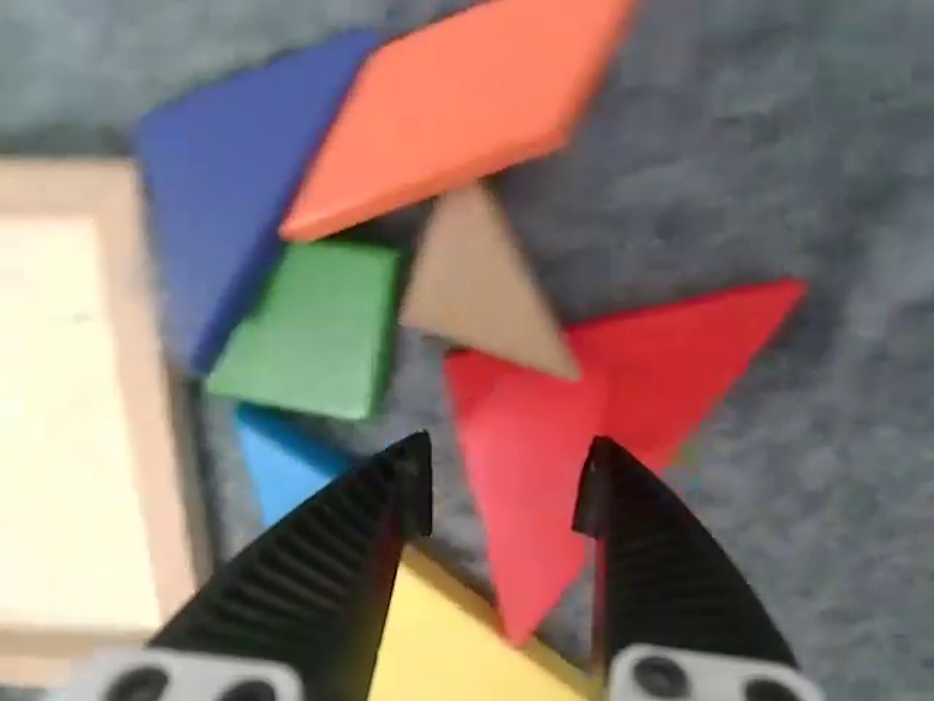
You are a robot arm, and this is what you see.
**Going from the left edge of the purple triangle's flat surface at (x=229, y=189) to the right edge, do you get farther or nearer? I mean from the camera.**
nearer

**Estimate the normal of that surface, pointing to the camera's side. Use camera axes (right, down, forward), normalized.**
(-0.15, -0.05, -0.99)

